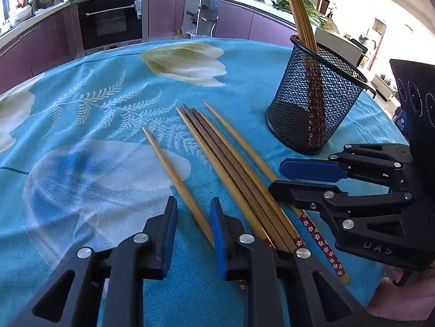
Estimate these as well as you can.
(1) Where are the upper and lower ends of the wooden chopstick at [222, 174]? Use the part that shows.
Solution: [176, 107] and [266, 242]
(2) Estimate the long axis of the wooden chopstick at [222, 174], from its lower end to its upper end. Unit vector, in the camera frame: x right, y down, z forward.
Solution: x=-0.51, y=-0.75, z=0.43
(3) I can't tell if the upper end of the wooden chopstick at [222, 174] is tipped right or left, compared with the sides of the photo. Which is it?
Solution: Left
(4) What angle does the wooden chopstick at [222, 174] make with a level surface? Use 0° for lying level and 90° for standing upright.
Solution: 2°
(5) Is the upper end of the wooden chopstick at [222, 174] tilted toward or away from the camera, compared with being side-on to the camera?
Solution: Away
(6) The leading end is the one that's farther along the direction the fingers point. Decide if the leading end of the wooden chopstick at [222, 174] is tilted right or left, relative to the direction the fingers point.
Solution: Left
